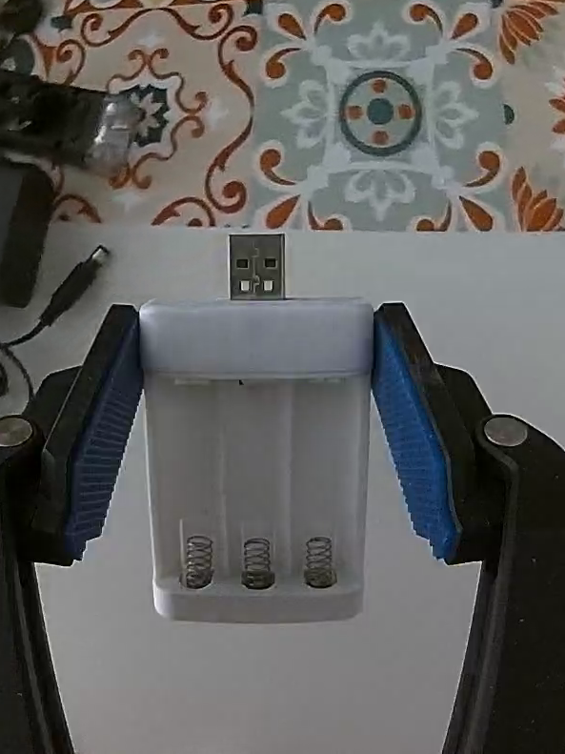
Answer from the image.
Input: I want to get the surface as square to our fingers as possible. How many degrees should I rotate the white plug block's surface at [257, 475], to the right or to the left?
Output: Turn it to the right by 3 degrees.
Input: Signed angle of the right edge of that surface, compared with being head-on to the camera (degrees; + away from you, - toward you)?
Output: -3
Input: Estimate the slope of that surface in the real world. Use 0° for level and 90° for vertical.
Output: 14 degrees.
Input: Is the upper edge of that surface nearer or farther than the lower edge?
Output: Nearer.
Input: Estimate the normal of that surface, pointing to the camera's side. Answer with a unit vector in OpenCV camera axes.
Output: x=-0.01, y=0.24, z=-0.97
